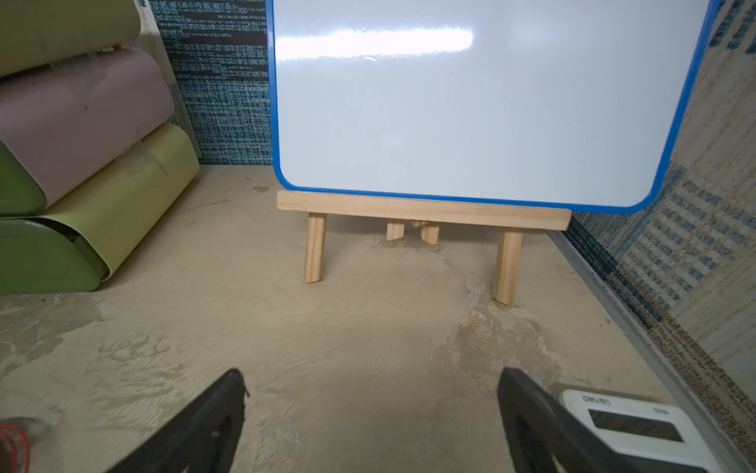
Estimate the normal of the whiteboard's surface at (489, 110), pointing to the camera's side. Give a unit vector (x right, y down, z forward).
(-0.06, 0.28, -0.96)
